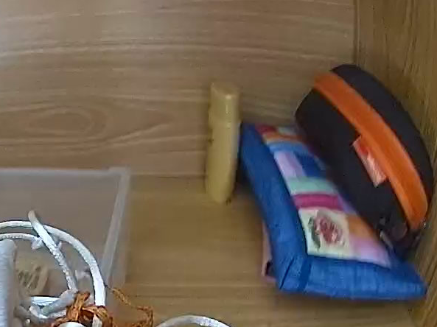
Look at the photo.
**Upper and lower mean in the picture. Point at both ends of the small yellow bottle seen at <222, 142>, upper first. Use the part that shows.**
<225, 83> and <216, 202>

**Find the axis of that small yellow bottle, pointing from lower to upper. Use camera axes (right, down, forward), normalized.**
[0.11, -0.88, -0.46]

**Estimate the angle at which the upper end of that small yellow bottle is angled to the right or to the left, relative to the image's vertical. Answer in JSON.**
{"direction": "right", "degrees": 4}

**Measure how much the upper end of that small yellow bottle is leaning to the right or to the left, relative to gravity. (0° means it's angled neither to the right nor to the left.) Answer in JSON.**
{"direction": "none", "degrees": 0}

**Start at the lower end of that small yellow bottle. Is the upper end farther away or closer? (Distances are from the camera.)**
closer

